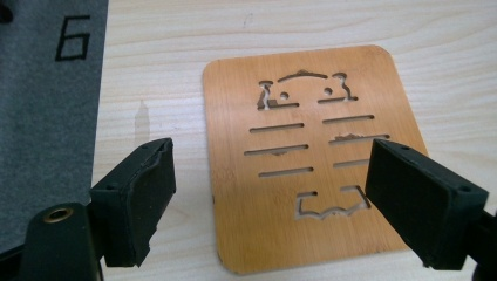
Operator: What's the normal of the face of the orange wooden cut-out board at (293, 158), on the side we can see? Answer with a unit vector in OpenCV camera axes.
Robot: (0.02, -0.33, -0.94)
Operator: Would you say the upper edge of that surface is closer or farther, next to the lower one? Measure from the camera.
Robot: farther
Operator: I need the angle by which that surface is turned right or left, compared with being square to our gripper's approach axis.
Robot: 2 degrees right
